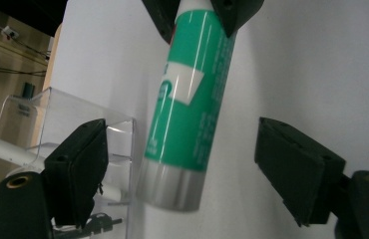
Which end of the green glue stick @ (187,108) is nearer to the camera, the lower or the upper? The lower end
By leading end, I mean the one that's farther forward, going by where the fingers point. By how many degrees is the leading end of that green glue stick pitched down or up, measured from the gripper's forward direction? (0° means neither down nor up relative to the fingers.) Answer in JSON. {"direction": "up", "degrees": 67}
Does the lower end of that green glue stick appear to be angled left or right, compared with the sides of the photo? Left
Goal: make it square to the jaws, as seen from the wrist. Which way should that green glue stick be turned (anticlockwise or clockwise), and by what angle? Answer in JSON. {"turn": "anticlockwise", "degrees": 13}
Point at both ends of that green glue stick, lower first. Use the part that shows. (167,209) and (208,0)
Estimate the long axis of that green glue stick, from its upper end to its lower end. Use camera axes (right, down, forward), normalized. (-0.19, 0.97, -0.11)
